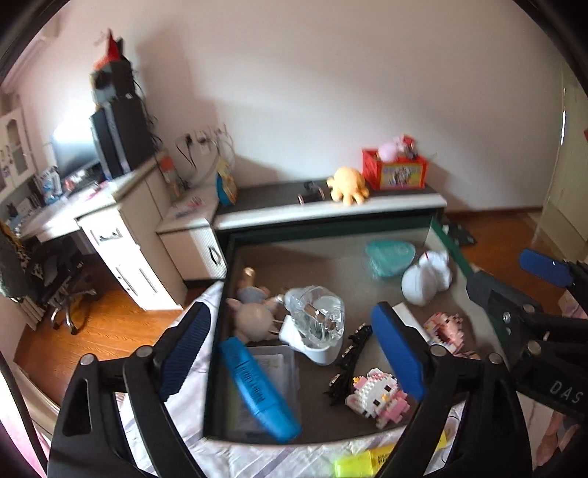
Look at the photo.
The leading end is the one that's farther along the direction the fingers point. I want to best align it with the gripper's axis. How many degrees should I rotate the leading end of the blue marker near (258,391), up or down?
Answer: Turn it 17° down.
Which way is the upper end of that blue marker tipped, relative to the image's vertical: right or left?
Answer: Left.
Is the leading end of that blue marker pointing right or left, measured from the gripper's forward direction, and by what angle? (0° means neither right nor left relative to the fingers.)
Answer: 34° left.
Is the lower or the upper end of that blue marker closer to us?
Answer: The lower end.
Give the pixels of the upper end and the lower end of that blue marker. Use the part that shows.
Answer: (227,339) and (292,439)
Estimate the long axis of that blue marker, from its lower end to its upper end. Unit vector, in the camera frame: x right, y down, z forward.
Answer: (-0.56, -0.45, 0.70)
